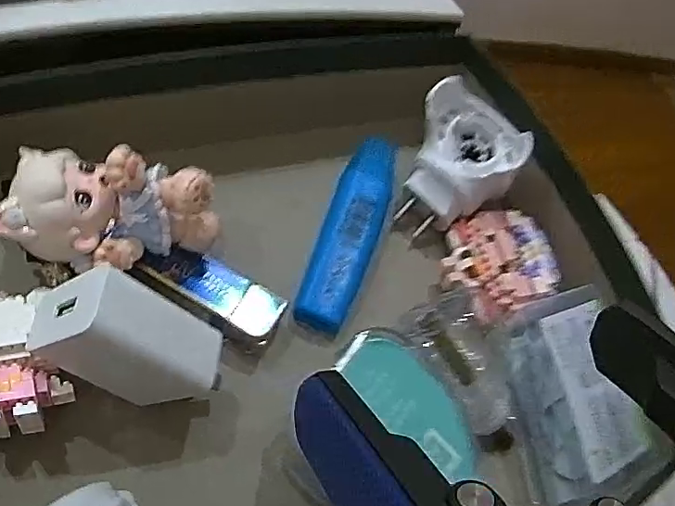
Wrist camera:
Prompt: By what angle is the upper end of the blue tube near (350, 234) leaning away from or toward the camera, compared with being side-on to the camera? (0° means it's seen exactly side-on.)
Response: Away by 36°

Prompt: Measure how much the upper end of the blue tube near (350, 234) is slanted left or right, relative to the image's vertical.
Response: Right by 20°

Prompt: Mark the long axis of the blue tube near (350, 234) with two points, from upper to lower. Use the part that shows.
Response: (382, 139) and (313, 328)

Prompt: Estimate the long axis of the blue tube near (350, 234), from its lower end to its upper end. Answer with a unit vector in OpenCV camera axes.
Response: (0.31, -0.78, 0.55)

